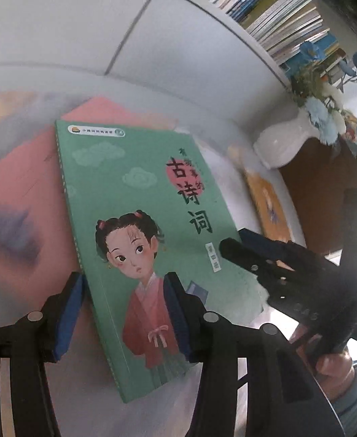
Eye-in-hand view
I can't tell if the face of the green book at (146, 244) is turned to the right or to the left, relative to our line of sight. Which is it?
to the right
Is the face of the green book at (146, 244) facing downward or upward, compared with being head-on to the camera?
upward
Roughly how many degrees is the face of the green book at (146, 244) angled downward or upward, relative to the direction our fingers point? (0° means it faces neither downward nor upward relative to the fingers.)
40 degrees upward
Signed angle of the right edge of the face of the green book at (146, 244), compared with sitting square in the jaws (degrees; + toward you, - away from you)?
-20
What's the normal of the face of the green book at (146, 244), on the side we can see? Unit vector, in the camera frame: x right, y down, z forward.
x=0.56, y=-0.42, z=-0.71
